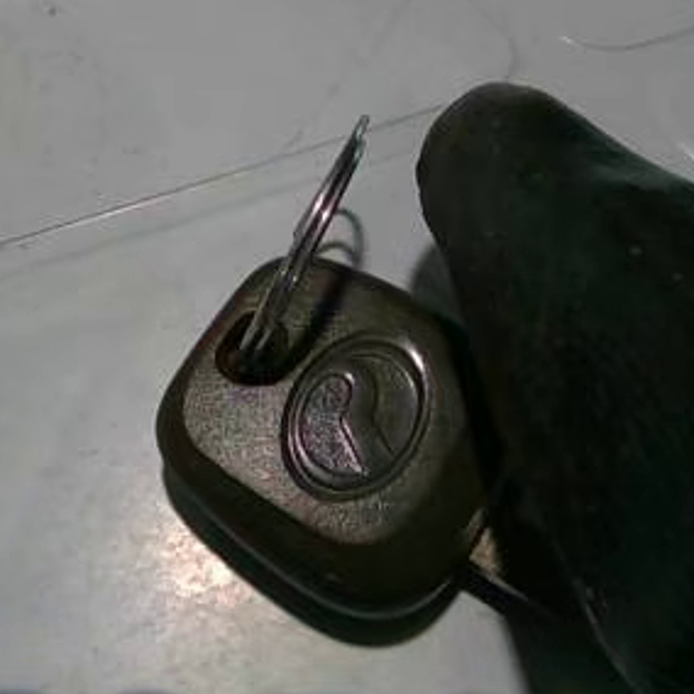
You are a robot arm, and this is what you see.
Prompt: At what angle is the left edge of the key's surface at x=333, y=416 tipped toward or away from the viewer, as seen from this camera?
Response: toward the viewer by 2°

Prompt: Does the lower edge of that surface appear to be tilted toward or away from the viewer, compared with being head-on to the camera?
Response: toward the viewer

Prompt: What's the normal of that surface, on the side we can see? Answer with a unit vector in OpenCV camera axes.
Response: [0.04, -0.40, -0.91]

